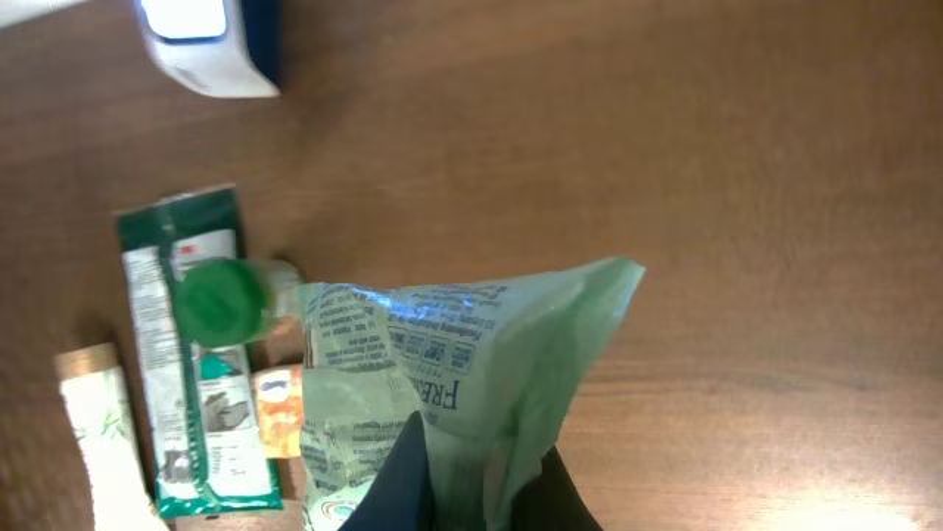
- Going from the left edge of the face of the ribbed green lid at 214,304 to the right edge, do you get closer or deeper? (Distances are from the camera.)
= closer
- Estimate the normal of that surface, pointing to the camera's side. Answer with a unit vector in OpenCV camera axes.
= (-0.24, 0.01, -0.97)
